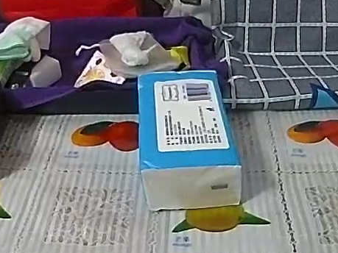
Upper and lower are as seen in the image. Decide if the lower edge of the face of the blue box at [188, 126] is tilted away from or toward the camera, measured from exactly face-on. Toward.
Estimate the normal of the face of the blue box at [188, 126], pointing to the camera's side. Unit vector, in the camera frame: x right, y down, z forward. (-0.02, -0.78, -0.63)
